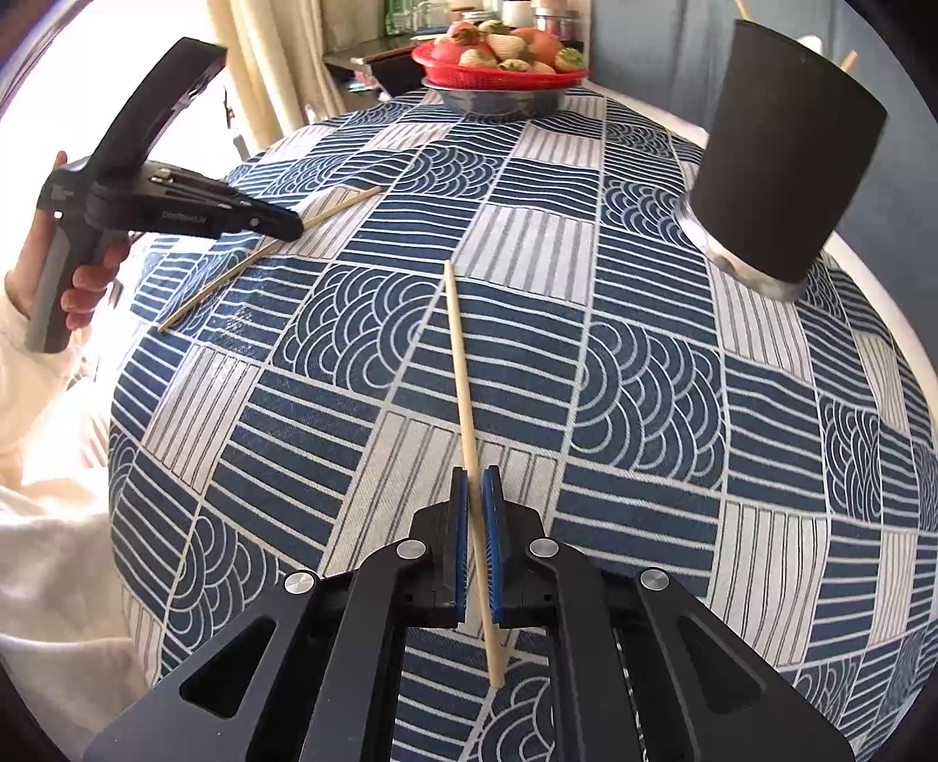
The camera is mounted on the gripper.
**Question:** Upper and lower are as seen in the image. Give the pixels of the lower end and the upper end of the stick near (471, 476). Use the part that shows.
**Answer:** (495, 688) and (448, 260)

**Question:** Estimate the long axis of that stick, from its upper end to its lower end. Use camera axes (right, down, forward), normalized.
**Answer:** x=0.10, y=0.86, z=-0.50

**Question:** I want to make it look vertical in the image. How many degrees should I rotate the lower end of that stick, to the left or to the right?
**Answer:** turn it 6 deg left

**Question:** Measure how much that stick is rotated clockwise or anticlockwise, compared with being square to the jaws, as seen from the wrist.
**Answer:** 8 deg anticlockwise

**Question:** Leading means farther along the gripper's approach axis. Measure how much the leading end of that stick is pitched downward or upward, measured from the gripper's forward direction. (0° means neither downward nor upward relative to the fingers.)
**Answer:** 47 deg up

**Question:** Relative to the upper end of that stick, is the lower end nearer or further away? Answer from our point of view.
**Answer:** nearer

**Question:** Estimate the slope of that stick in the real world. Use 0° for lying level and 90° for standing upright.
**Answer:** 0 deg

